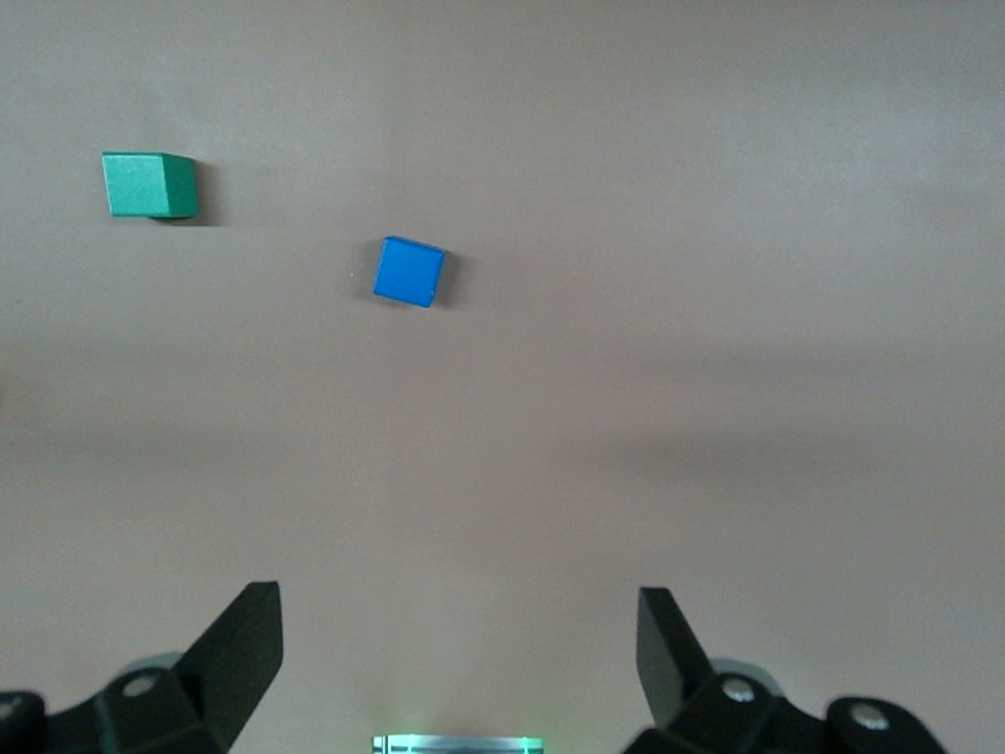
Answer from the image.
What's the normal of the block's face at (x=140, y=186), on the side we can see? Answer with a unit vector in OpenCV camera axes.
[0.03, 0.24, -0.97]
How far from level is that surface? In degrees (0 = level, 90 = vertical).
1 degree
